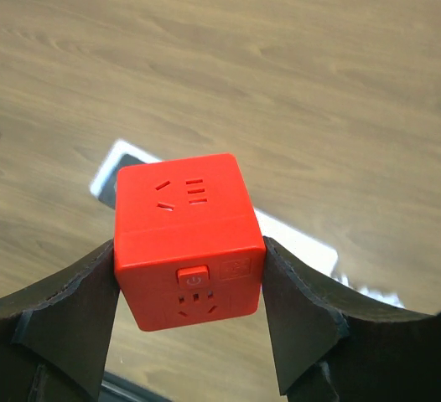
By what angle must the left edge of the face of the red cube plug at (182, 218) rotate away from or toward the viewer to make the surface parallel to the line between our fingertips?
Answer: turn it 3° toward the viewer
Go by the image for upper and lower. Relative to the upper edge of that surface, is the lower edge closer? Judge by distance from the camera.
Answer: yes
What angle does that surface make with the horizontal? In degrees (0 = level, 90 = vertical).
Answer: 32°
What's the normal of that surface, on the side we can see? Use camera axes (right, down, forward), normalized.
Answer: [-0.03, -0.68, -0.73]
